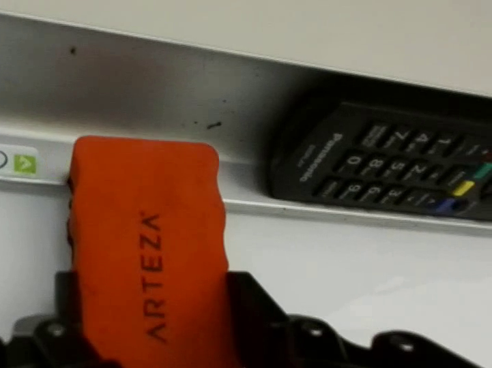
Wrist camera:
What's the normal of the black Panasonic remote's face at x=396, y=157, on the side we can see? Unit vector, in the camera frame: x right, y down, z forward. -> x=0.25, y=0.71, z=-0.66
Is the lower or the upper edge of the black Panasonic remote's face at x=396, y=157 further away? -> The lower edge.
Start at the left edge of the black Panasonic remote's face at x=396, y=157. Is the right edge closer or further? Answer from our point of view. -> Further.
